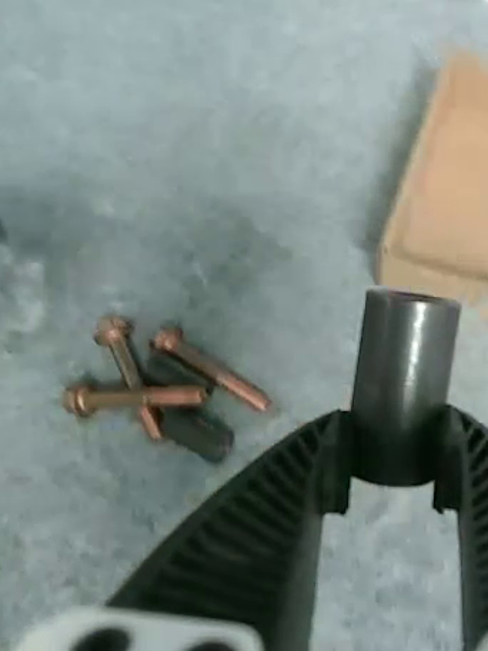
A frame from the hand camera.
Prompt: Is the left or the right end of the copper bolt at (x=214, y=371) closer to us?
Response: The right end.

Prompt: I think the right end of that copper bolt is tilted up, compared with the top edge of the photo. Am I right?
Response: No.

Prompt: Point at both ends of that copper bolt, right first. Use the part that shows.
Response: (x=268, y=406) and (x=157, y=334)

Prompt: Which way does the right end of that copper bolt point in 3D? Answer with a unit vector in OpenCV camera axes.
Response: (0.78, 0.53, -0.33)

